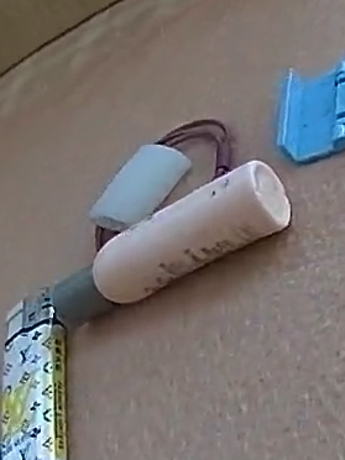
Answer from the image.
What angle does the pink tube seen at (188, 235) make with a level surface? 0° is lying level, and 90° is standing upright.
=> 2°
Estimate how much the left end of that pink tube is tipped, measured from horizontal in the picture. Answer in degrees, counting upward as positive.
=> -29
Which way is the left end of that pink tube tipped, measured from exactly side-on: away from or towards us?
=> Away from us
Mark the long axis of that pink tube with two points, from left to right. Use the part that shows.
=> (96, 288) and (283, 187)
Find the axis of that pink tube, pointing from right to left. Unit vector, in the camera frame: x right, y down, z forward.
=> x=-0.77, y=0.43, z=0.48
